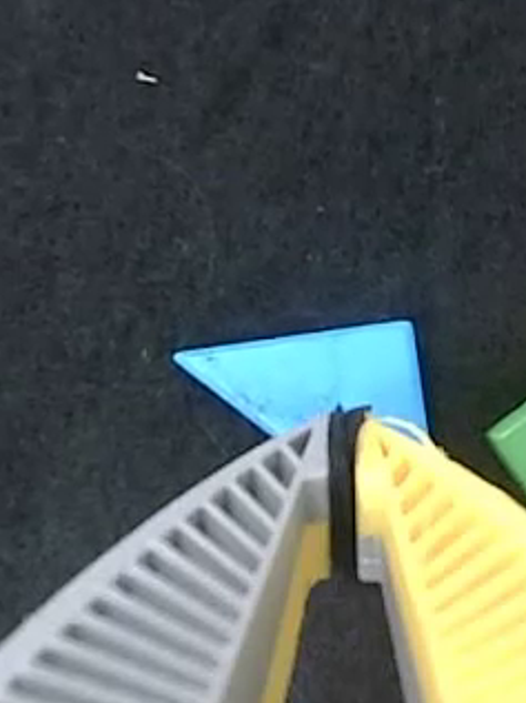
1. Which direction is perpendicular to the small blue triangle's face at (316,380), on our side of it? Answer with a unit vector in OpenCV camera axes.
(-0.22, -0.03, -0.97)
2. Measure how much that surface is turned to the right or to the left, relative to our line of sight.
To the left by 10°
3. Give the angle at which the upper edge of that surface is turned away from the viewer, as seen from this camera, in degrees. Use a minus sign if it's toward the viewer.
0
